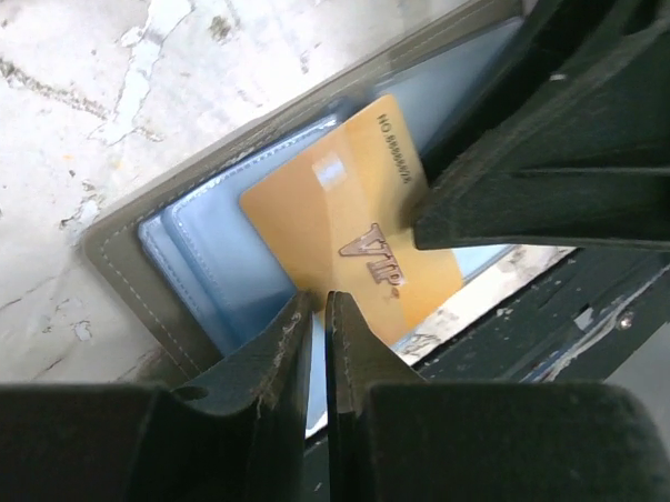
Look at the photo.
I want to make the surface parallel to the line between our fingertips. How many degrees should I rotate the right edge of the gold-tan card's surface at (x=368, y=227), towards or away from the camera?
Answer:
turn it towards the camera by 29°
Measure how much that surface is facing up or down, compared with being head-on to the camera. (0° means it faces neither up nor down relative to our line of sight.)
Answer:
down by 21°
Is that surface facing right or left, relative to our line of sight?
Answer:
right
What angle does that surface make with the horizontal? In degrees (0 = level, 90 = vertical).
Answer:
4°
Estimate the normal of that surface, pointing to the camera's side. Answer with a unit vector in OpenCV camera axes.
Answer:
x=0.47, y=0.34, z=-0.81
